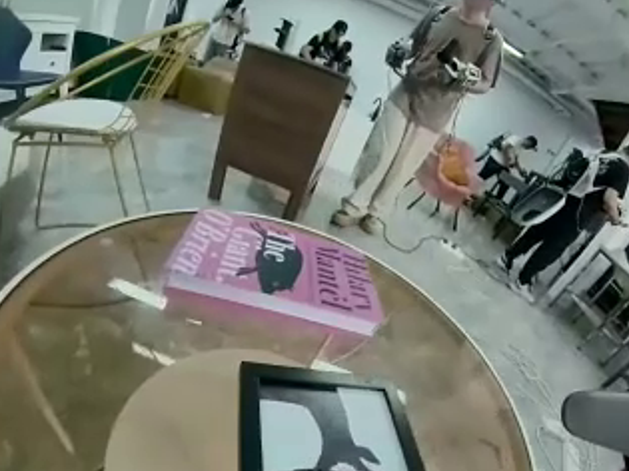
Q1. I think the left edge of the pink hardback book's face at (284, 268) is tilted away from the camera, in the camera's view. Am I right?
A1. no

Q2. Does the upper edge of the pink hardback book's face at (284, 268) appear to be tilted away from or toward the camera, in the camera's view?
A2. away

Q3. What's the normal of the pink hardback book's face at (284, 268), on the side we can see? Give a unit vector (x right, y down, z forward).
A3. (0.37, -0.83, -0.41)

